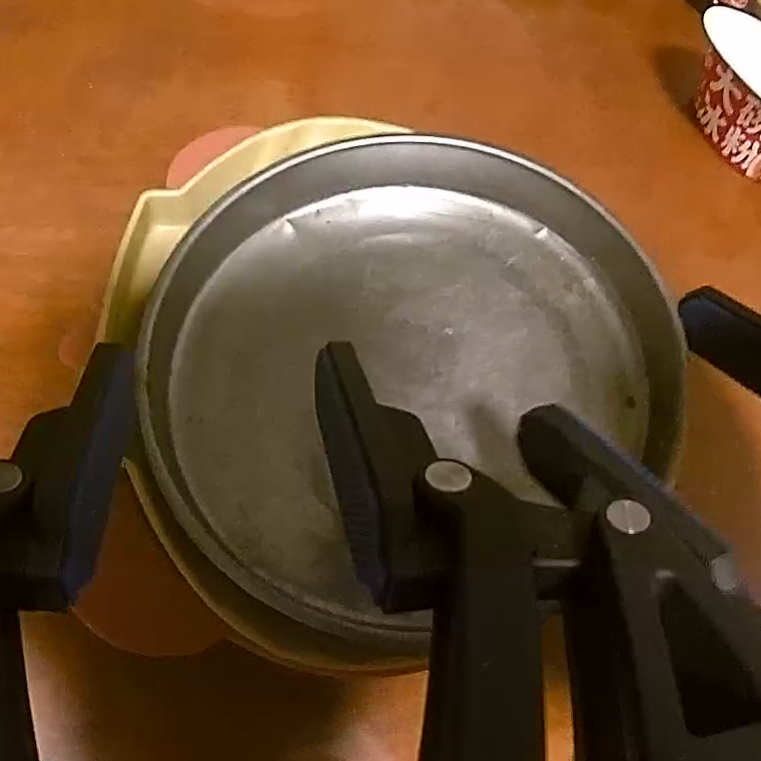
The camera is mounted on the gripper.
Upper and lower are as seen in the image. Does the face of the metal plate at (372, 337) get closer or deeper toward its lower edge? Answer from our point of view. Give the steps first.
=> Normal (right, down, forward): [0.23, -0.37, -0.90]
Result: closer
